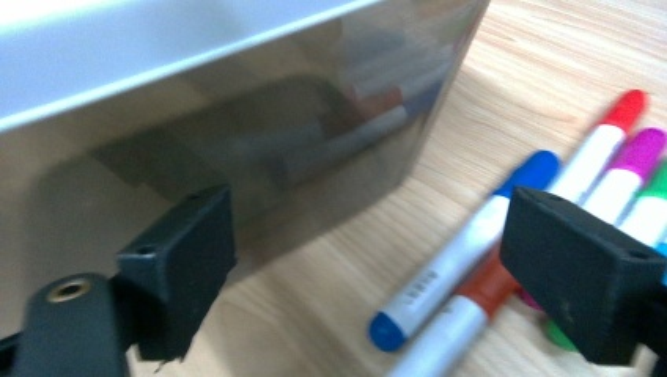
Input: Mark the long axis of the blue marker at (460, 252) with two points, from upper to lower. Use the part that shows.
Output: (546, 149) and (379, 349)
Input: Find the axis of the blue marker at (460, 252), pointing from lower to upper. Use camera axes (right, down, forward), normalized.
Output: (0.70, -0.59, 0.40)
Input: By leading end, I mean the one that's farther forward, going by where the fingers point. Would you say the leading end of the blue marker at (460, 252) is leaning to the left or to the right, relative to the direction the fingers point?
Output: To the right
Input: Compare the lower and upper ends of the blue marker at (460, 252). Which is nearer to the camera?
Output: The lower end
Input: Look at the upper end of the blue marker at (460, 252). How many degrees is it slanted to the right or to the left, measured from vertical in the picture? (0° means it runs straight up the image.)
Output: 40° to the right
